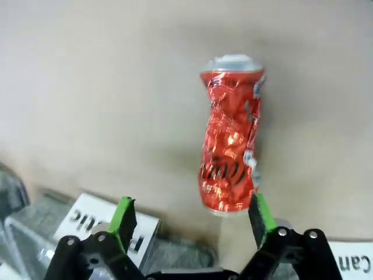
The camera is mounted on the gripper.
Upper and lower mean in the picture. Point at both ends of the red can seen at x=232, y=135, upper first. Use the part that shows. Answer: x=232, y=54 and x=228, y=215
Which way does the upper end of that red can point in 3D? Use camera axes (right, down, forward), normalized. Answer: x=-0.04, y=-0.95, z=-0.30
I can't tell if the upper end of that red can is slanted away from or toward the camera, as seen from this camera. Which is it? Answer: Toward the camera
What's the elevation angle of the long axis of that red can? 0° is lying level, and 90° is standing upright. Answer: 0°
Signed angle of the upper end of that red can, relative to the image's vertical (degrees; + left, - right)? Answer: -1
